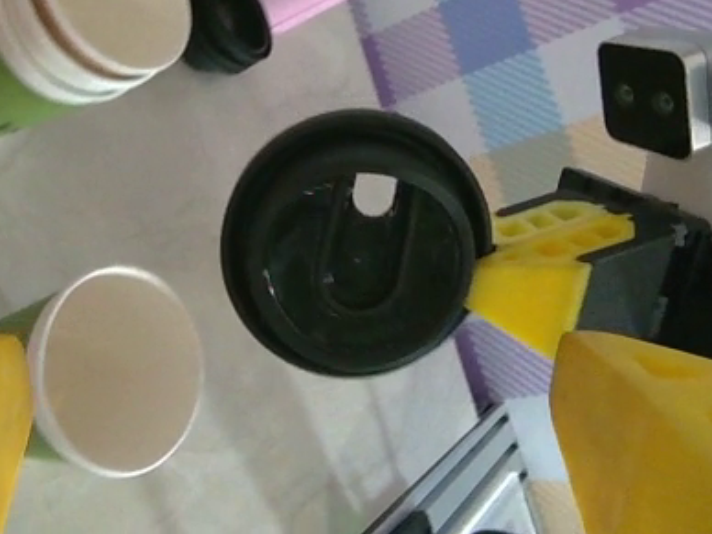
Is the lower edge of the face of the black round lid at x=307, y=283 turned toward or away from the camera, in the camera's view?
Away from the camera.

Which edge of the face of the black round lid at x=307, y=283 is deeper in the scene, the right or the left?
The right edge.

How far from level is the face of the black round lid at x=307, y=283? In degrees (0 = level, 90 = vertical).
51°.

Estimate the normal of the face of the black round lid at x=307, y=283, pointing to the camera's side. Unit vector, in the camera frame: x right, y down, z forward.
x=0.21, y=0.29, z=-0.93

